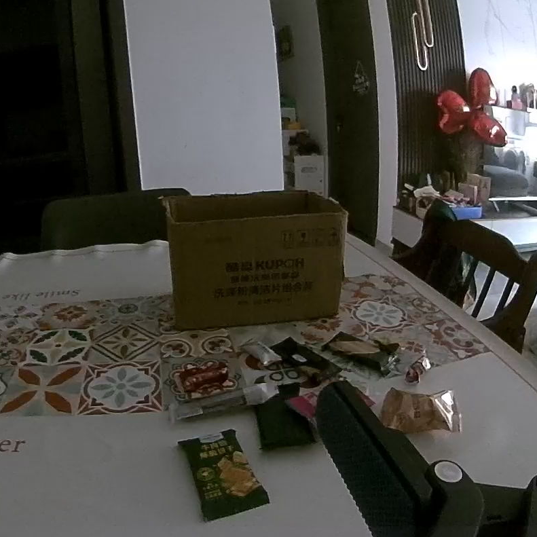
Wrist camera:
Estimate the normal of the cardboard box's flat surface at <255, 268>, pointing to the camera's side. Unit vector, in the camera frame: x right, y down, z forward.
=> (0.23, 0.38, -0.89)
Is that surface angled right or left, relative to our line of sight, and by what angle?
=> 13° right
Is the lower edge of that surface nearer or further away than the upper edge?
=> further away
